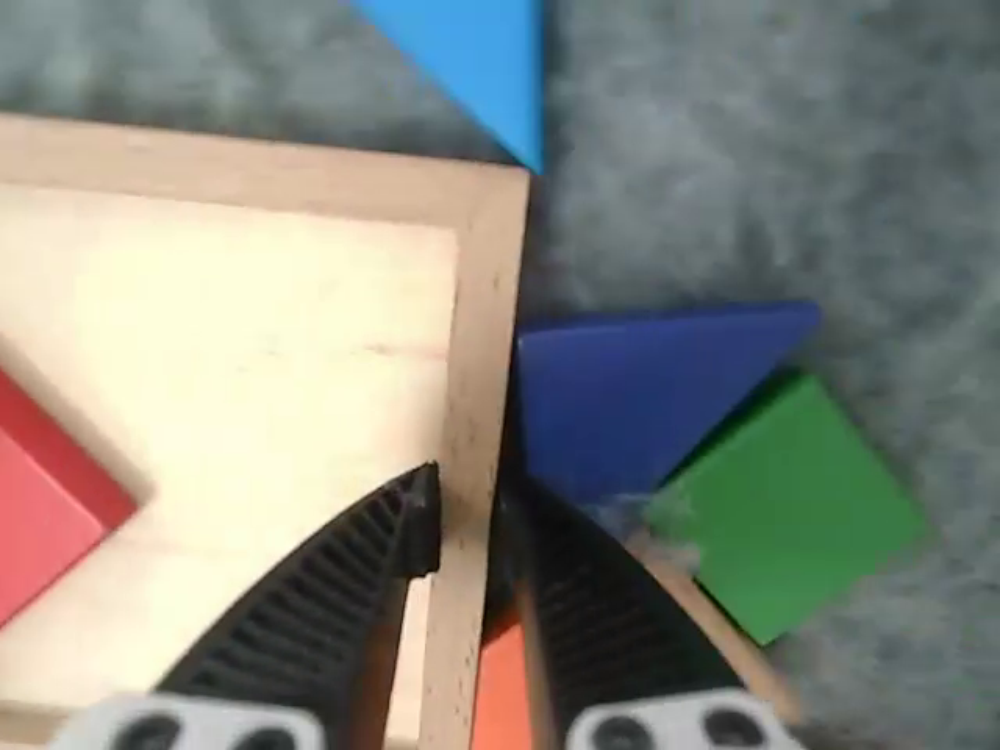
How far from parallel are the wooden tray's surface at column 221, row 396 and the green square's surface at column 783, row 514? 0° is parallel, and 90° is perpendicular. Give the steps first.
Normal (right, down, forward): x=-0.05, y=0.31, z=-0.95
Other normal: x=-0.08, y=0.29, z=-0.95
Result: 2 degrees

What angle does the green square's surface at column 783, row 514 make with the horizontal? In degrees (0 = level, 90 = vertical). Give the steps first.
Normal (right, down, forward): x=-0.08, y=0.29, z=-0.95
Up: x=-0.05, y=0.27, z=-0.96
Result: 2 degrees

